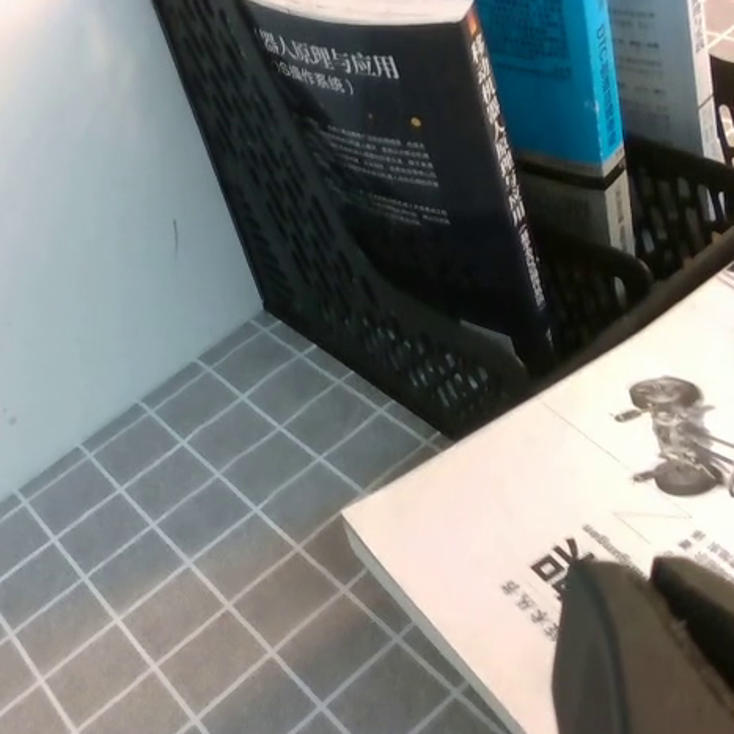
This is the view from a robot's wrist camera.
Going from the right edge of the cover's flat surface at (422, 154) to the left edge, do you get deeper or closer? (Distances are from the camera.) Deeper.
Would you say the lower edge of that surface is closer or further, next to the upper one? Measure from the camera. Further.
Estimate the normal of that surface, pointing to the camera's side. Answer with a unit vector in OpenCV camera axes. (-0.51, 0.78, -0.36)
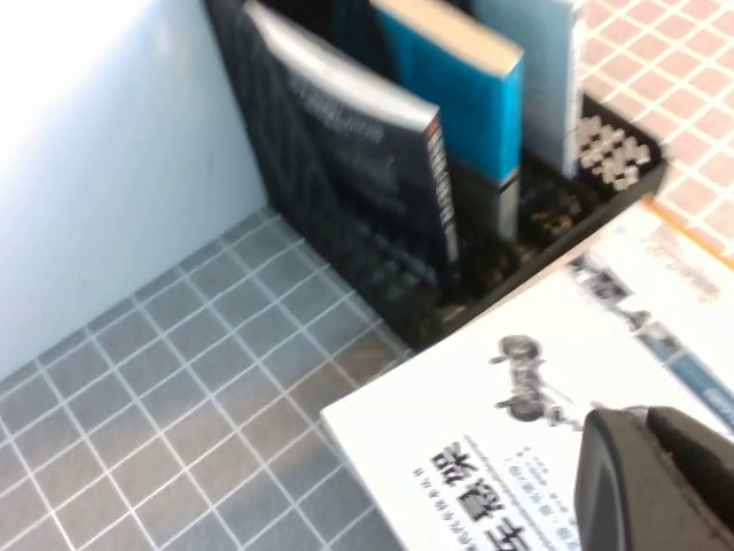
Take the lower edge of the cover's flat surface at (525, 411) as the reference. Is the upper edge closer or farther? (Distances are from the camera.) Farther.
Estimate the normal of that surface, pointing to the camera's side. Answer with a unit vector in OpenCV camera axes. (-0.08, -0.61, -0.79)
